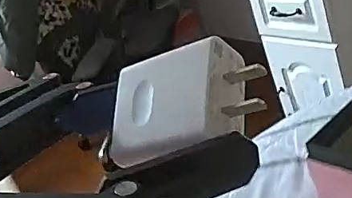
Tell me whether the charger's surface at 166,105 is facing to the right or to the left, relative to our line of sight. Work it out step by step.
Normal (right, down, forward): x=-0.66, y=-0.36, z=-0.66
Result: Left
